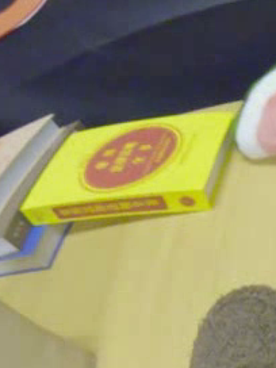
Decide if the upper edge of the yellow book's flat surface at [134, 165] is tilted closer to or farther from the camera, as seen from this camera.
farther from the camera
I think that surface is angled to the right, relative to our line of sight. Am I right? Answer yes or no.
no
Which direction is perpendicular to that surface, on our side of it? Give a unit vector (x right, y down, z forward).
[-0.35, -0.69, -0.63]
